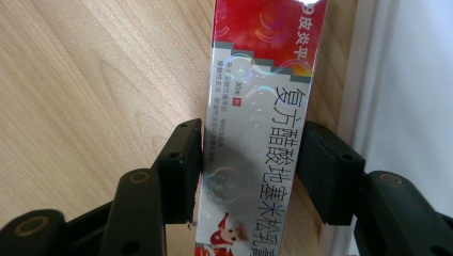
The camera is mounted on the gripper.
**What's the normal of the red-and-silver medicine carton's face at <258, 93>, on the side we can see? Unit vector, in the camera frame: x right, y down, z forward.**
x=-0.09, y=0.28, z=-0.96

